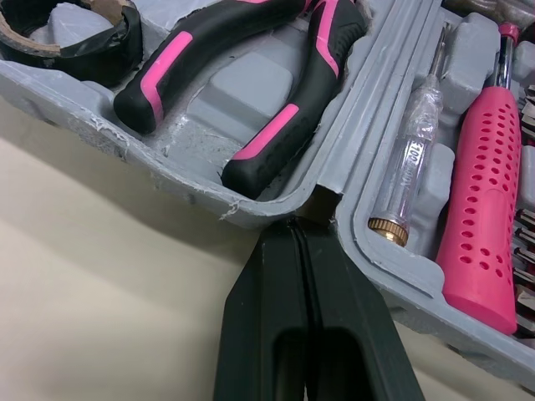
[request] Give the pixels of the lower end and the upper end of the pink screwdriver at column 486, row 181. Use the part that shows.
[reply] column 469, row 325 and column 505, row 23
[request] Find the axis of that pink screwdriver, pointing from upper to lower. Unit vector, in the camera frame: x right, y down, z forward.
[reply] x=-0.42, y=0.76, z=-0.50
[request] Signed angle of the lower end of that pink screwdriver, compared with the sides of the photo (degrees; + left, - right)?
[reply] 7
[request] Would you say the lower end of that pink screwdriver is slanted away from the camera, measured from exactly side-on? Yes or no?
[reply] no
